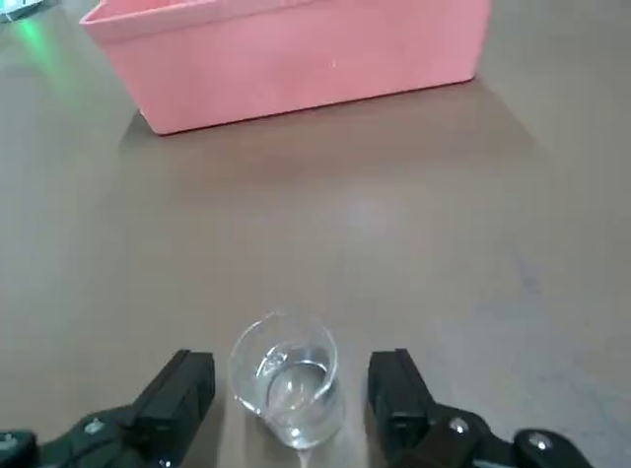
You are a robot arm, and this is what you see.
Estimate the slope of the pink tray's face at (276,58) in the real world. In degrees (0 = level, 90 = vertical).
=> 85°
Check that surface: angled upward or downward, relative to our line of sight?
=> downward
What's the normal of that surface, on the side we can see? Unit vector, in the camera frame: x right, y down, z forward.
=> (0.08, 0.77, -0.63)
